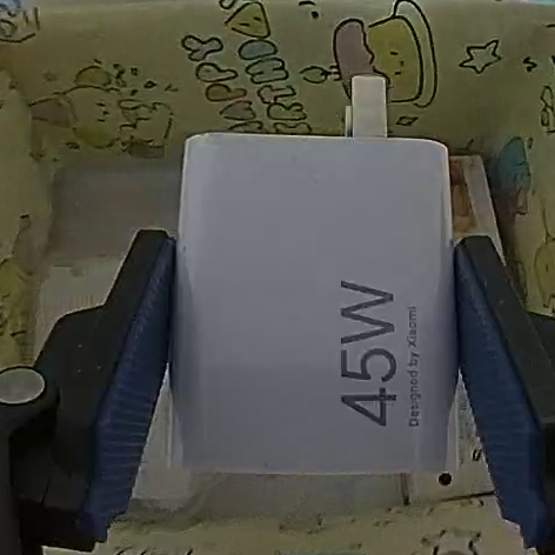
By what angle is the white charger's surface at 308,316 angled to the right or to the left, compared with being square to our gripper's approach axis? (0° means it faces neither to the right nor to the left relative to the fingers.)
1° to the left
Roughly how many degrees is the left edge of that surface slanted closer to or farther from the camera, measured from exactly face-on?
0°
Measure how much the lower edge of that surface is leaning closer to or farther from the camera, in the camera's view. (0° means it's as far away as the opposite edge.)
7° closer to the camera
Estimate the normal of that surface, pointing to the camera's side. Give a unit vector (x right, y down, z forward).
x=-0.04, y=-0.18, z=-0.98
